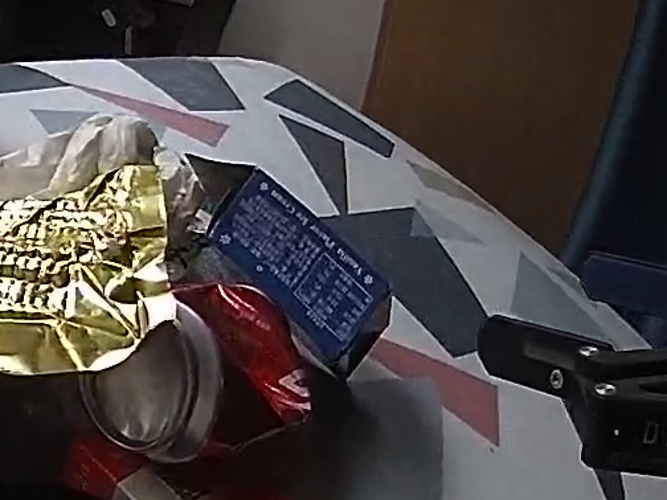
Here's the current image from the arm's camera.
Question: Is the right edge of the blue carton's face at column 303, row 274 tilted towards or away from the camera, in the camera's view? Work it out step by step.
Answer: Normal (right, down, forward): x=-0.10, y=-0.23, z=-0.97
Result: Towards.

